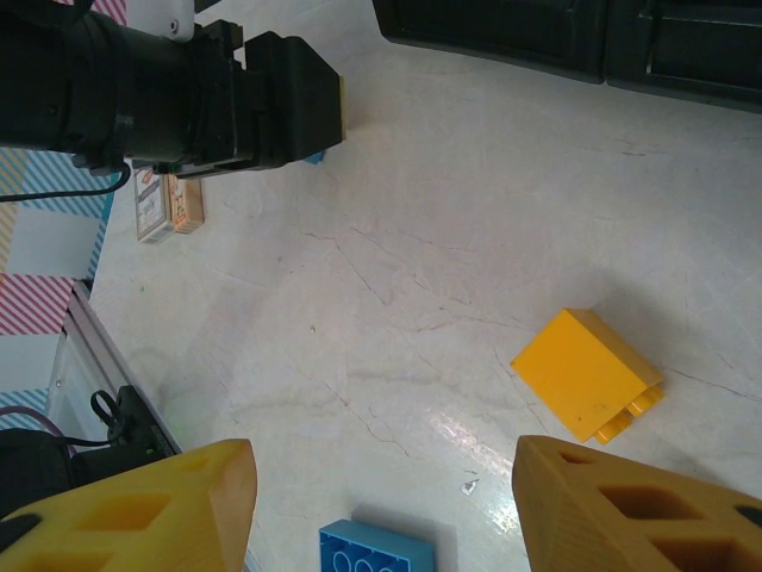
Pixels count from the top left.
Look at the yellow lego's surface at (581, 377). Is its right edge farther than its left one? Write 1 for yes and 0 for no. 0
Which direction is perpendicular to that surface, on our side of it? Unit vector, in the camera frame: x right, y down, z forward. [-0.64, -0.07, -0.77]
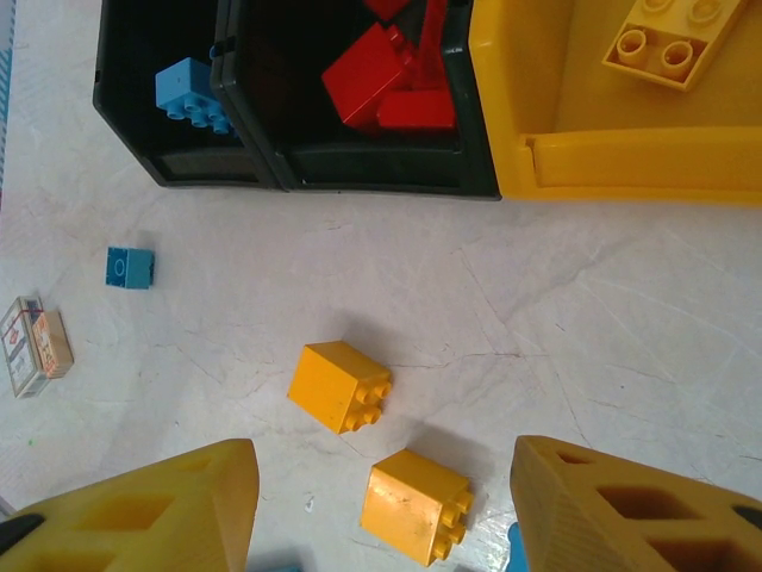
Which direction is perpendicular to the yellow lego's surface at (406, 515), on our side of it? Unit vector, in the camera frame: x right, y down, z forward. [-0.54, -0.03, -0.84]
